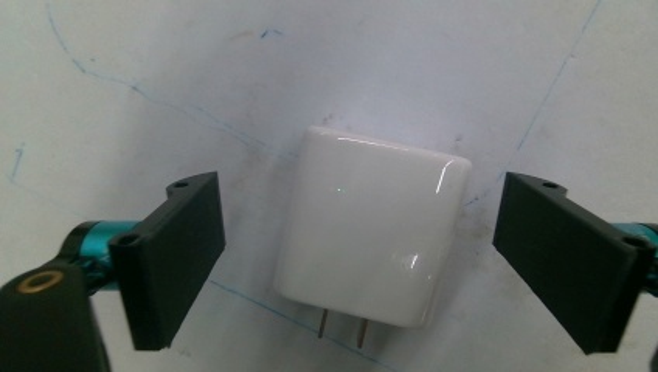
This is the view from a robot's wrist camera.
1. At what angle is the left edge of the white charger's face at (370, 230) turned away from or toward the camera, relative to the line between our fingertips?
4° away
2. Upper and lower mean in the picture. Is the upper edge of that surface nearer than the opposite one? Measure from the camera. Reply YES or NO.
YES
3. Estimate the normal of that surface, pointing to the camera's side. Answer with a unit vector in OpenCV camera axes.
(-0.07, 0.10, -0.99)
